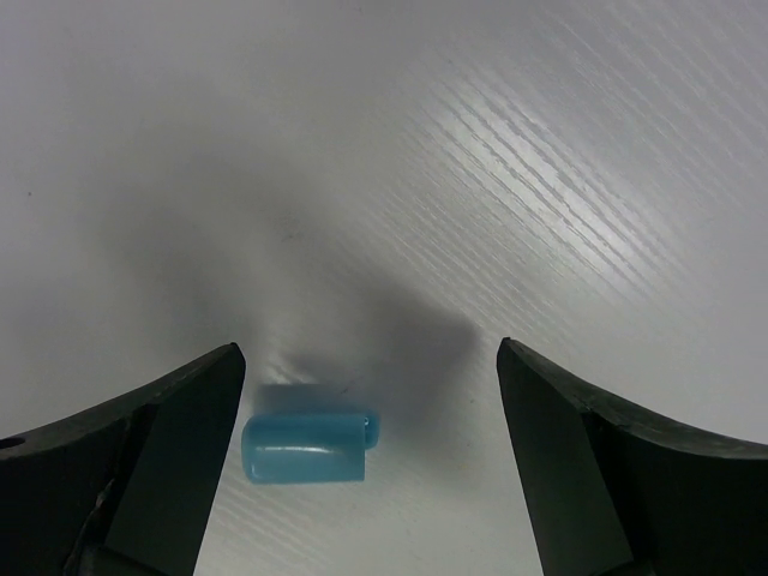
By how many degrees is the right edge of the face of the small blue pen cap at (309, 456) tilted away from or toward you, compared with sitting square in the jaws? 3° away
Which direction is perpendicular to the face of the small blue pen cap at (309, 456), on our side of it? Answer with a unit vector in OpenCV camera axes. [0.04, 0.05, -1.00]
